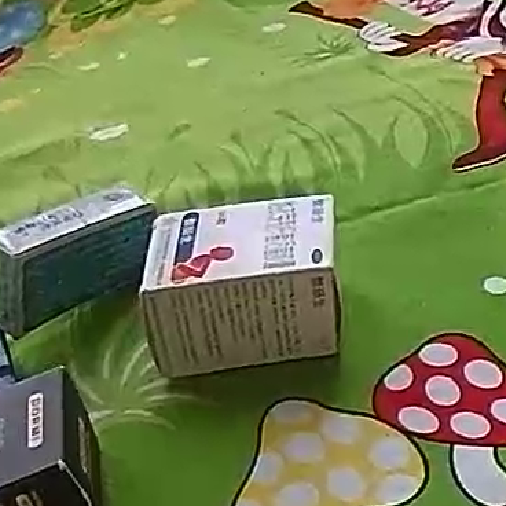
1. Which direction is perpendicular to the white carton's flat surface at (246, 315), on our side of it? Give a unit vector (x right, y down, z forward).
[-0.05, 0.62, -0.79]
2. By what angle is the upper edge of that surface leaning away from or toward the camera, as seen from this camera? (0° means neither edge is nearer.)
toward by 42 deg
